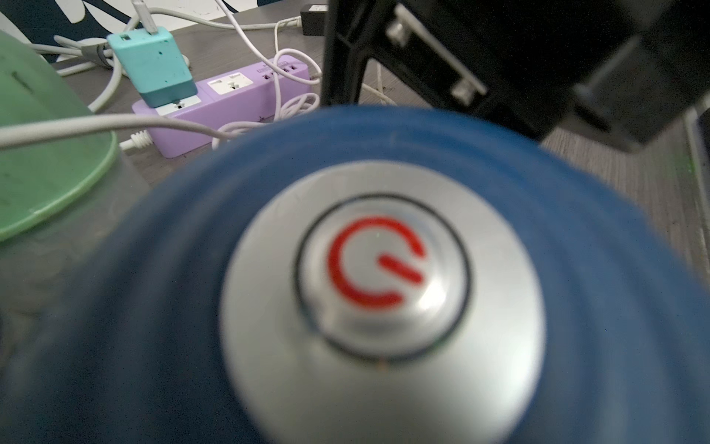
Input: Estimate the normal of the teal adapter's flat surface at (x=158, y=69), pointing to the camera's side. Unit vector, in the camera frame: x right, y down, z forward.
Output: (0.65, 0.60, -0.48)
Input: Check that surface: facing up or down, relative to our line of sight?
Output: down
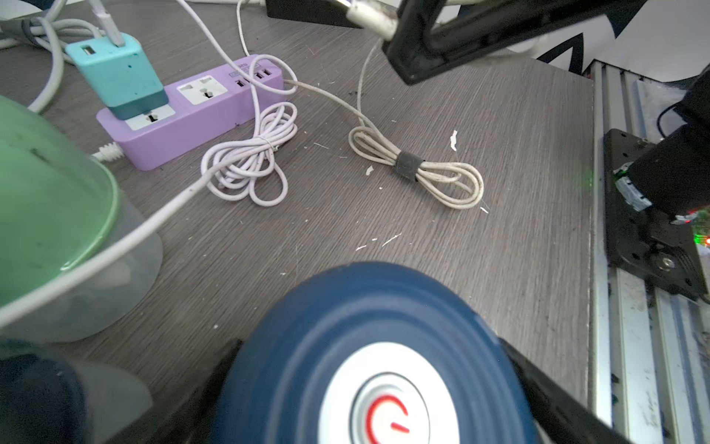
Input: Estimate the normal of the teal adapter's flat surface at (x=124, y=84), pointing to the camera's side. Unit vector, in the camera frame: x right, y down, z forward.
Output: (0.72, 0.62, -0.30)
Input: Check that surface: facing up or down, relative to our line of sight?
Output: down
